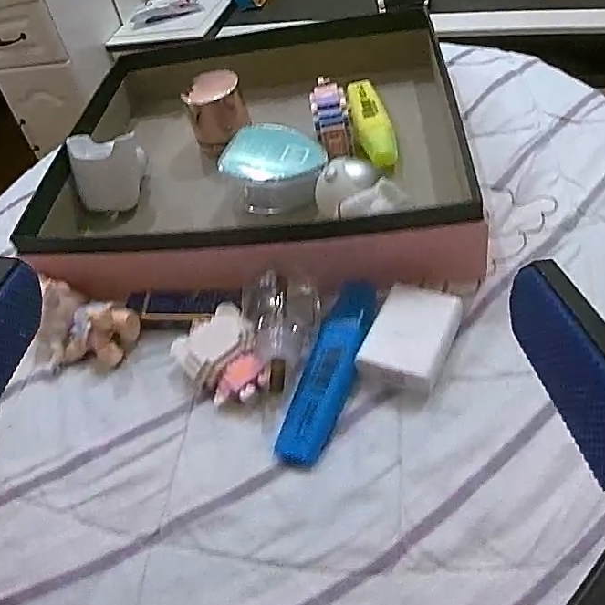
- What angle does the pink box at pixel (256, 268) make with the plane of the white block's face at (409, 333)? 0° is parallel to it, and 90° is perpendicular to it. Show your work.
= Ends: right (489, 244); left (22, 272)
Axis, left to right (right, down, forward): [0.98, -0.06, -0.18]
Other normal: [-0.17, -0.58, -0.80]
Result: 1°
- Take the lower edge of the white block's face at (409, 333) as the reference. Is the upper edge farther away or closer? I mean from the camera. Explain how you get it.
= Normal (right, down, forward): [-0.17, -0.58, -0.80]
Result: Farther away
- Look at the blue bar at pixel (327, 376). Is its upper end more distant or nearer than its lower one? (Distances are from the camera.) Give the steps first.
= Ends: upper (361, 282); lower (290, 468)
Axis, lower to upper (right, down, forward): [0.34, -0.83, 0.44]
Result: More distant
